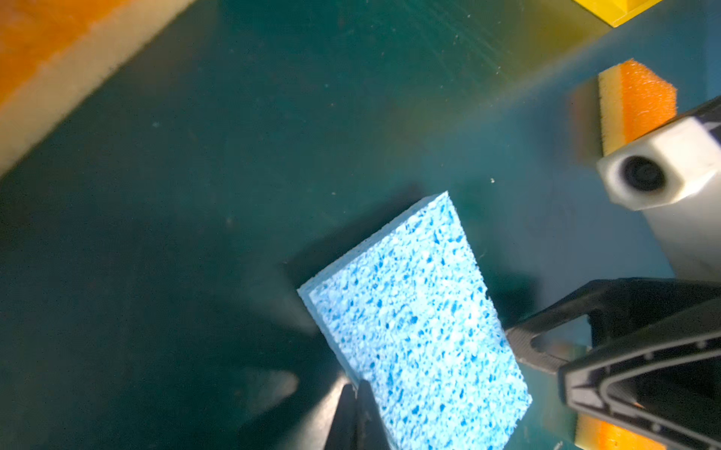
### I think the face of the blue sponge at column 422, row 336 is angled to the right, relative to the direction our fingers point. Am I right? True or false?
True.

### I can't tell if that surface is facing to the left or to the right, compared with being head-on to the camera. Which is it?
To the right.

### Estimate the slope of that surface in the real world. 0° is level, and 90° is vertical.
3°.

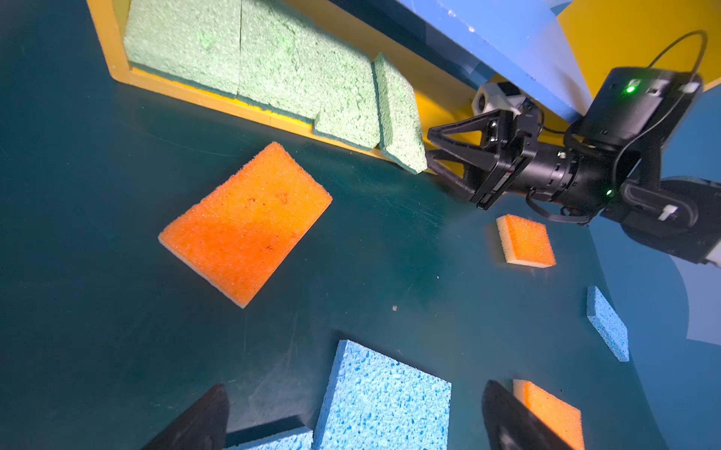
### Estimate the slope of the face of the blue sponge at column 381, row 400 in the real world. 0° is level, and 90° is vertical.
0°.

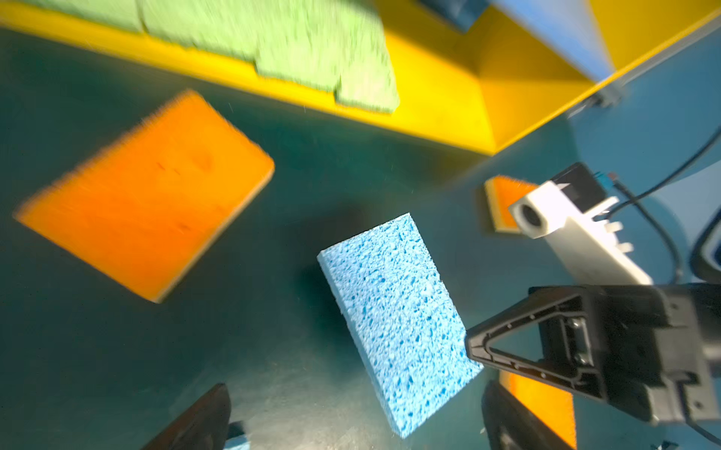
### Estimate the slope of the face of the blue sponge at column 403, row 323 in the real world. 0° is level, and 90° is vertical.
11°.

